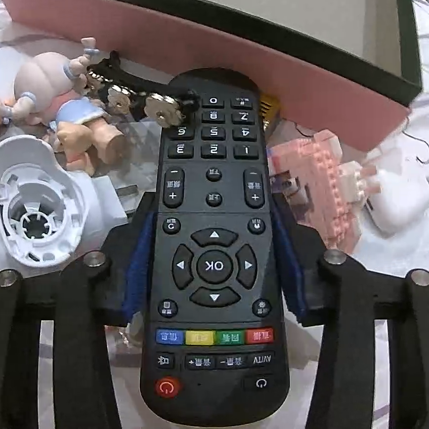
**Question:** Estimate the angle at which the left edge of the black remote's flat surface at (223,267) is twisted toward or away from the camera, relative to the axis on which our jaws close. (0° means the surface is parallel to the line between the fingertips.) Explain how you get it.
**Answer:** Normal (right, down, forward): x=0.05, y=-0.40, z=-0.92
Line between the fingertips: x=1.00, y=0.00, z=0.01
Result: 2 deg toward

